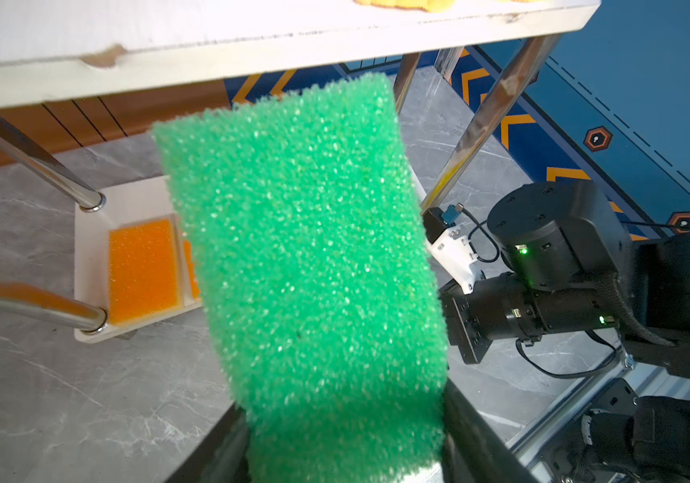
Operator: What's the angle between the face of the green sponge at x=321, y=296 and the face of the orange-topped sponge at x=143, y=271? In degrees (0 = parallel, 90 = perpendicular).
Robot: 25°
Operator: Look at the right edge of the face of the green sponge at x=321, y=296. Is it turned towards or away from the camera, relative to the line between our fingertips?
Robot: away
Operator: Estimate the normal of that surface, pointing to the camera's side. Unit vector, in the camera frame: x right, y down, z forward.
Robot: (0.13, -0.01, -0.99)
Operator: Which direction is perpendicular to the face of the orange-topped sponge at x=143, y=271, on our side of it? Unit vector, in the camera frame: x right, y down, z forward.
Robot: (0.14, -0.43, -0.89)
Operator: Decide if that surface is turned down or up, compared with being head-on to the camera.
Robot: up
